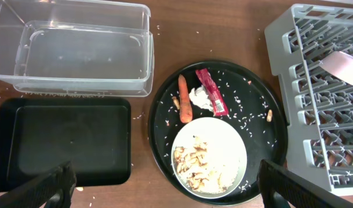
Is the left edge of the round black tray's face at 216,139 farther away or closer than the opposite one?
closer
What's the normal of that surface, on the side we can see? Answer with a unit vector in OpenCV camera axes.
[0.22, -0.28, -0.94]
